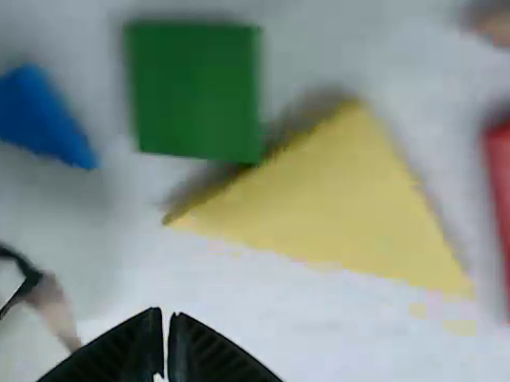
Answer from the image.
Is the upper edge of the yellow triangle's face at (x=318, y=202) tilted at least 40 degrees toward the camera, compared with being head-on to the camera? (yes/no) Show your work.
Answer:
Normal (right, down, forward): x=0.03, y=0.30, z=-0.95
Result: no
